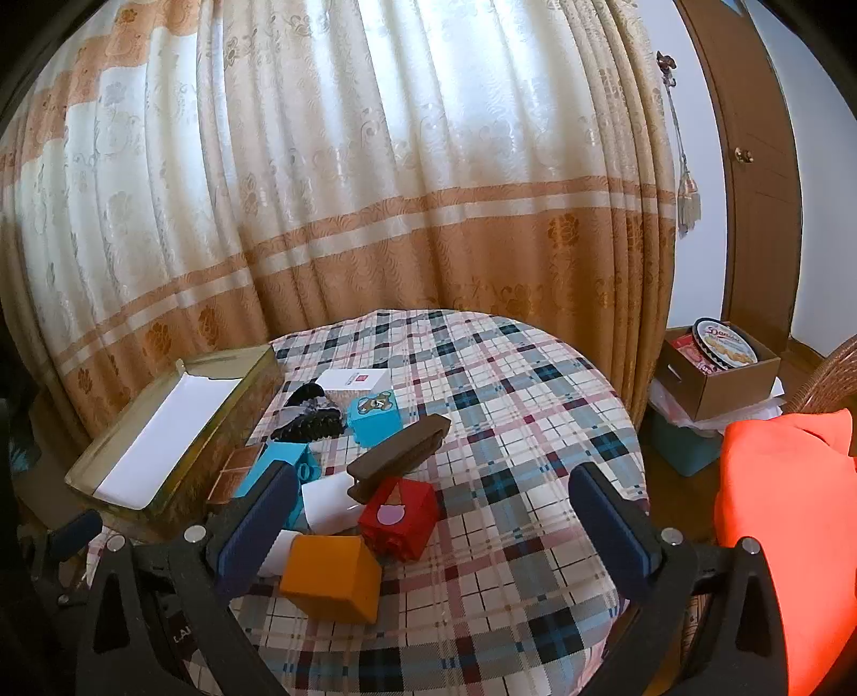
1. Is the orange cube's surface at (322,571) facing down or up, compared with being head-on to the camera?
up
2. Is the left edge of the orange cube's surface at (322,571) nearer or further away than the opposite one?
further away
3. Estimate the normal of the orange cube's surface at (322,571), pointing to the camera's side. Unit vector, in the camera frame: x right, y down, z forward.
x=-0.19, y=-0.87, z=-0.45
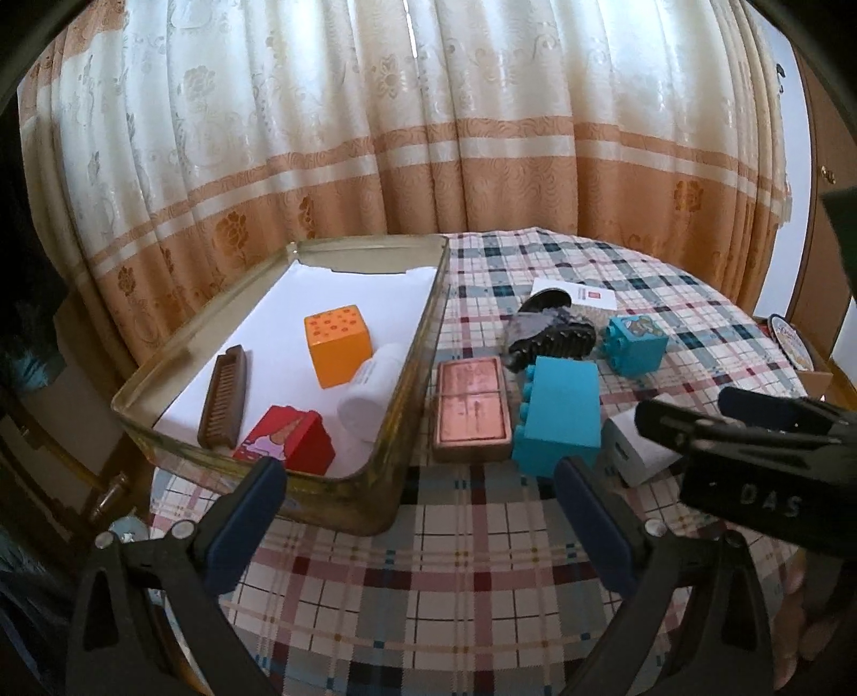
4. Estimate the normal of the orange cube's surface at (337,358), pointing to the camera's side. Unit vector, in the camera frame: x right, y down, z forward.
x=0.33, y=0.52, z=-0.79
